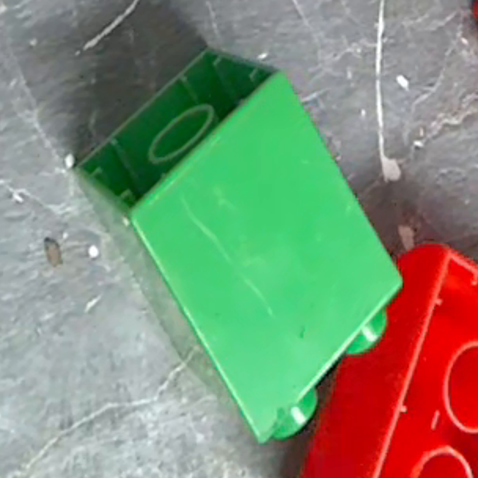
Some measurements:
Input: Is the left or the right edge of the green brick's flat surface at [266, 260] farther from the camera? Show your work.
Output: Normal (right, down, forward): x=0.39, y=0.24, z=-0.89
Result: right
